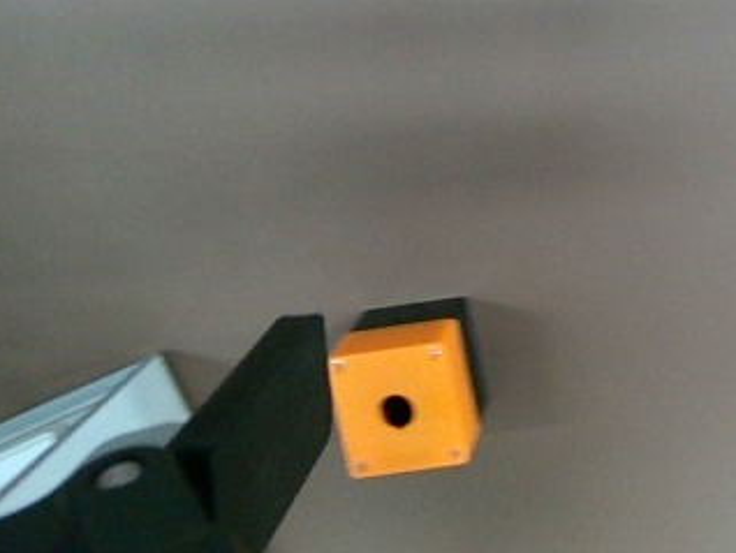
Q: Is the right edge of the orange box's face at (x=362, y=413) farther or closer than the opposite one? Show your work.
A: Normal (right, down, forward): x=-0.29, y=0.39, z=-0.87
Result: closer
